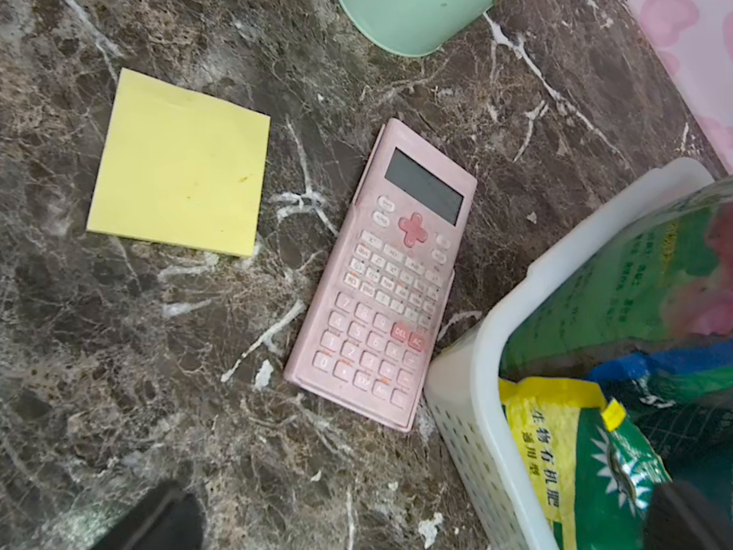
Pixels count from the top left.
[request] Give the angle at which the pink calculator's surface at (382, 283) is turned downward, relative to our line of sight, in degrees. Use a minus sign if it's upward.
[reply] -7
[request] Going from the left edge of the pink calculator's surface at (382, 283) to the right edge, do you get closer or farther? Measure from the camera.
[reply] Farther.
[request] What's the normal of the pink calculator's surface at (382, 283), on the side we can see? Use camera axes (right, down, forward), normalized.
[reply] [0.48, -0.11, -0.87]
